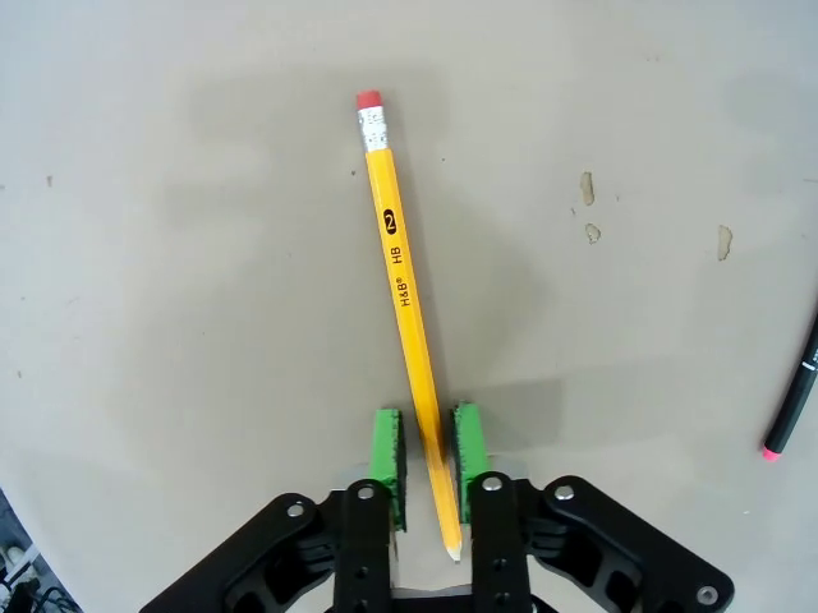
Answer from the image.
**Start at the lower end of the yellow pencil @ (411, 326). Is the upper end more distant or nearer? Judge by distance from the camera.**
Nearer.

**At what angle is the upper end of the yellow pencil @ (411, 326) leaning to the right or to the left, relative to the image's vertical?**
Left by 11 deg.

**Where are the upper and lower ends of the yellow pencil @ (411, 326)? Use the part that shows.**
(367, 91) and (455, 560)

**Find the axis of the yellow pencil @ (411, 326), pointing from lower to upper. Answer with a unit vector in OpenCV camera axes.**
(-0.18, -0.94, -0.31)

